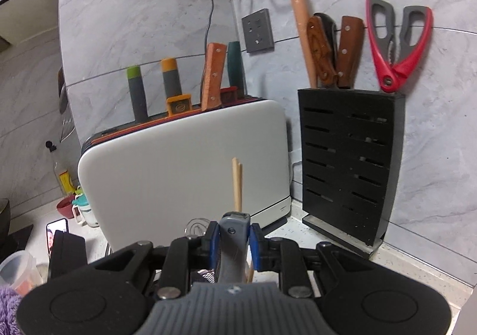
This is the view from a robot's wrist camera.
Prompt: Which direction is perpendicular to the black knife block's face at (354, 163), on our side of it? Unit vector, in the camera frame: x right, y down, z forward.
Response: x=-0.83, y=0.31, z=-0.47

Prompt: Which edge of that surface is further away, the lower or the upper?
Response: the lower edge

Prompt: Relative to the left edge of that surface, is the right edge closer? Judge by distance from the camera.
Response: yep

